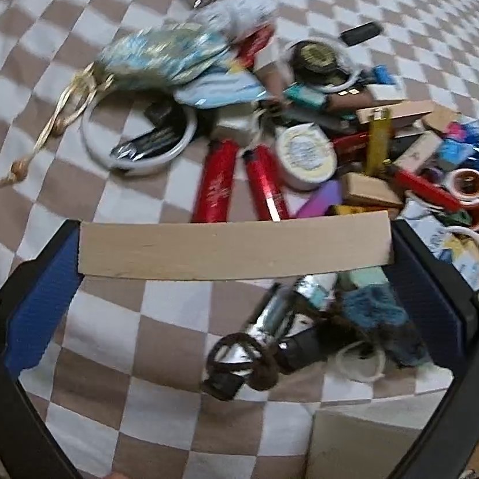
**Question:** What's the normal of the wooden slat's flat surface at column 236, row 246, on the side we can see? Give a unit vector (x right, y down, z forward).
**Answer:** [0.00, -0.09, -1.00]

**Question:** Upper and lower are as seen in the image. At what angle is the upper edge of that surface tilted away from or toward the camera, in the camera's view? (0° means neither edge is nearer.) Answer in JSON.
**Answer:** {"direction": "away", "degrees": 4}

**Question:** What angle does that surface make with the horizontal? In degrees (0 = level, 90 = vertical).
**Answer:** 21 degrees

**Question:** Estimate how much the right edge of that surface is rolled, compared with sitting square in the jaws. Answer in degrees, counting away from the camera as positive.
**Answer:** -2

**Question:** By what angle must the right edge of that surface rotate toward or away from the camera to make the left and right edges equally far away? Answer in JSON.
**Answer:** {"turn": "none", "degrees": 0}

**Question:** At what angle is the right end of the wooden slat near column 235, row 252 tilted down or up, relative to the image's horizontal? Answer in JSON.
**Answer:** {"direction": "up", "degrees": 2}

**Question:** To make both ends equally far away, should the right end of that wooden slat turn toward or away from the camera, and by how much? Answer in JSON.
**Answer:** {"turn": "away", "degrees": 1}

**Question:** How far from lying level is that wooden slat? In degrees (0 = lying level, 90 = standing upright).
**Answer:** 17 degrees

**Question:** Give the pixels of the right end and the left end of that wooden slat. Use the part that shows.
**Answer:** column 391, row 239 and column 79, row 248

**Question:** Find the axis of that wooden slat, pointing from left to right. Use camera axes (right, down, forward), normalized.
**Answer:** [1.00, -0.03, 0.00]

